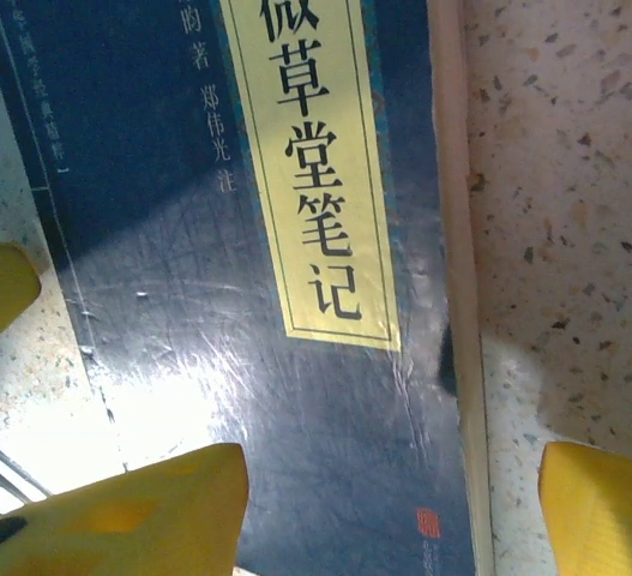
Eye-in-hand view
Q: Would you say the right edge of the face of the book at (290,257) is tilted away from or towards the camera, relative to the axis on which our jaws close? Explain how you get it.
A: Normal (right, down, forward): x=-0.55, y=0.31, z=-0.78
Line between the fingertips: x=0.99, y=-0.01, z=-0.16
Result: Towards
